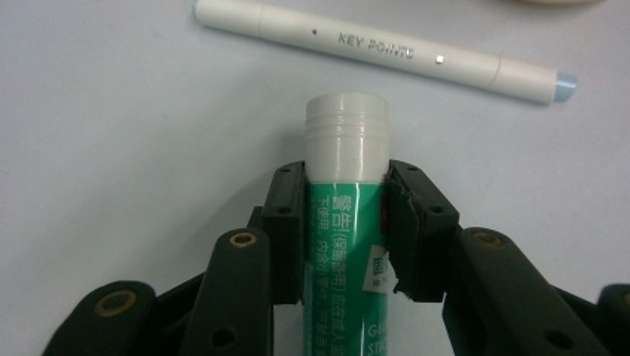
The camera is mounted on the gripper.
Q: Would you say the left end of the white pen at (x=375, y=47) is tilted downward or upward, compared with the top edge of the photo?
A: Up
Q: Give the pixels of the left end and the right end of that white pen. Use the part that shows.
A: (x=195, y=9) and (x=573, y=90)
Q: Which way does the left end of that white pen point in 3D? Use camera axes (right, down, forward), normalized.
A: [-0.96, -0.25, 0.10]
